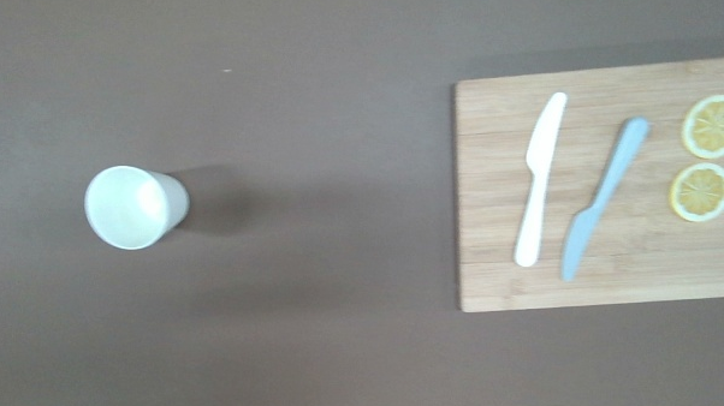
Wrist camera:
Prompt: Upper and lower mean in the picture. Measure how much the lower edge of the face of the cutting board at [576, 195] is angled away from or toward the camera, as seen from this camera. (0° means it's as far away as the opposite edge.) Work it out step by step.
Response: Normal (right, down, forward): x=0.00, y=0.09, z=-1.00
Result: Away by 5°.

